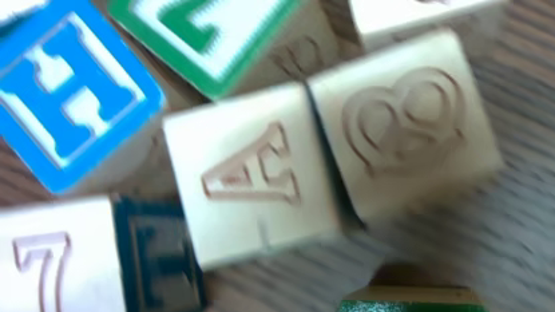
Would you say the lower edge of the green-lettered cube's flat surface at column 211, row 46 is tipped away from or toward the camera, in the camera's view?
toward
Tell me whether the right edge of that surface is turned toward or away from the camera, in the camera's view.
toward
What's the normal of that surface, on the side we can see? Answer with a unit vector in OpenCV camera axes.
[-0.32, -0.16, -0.93]
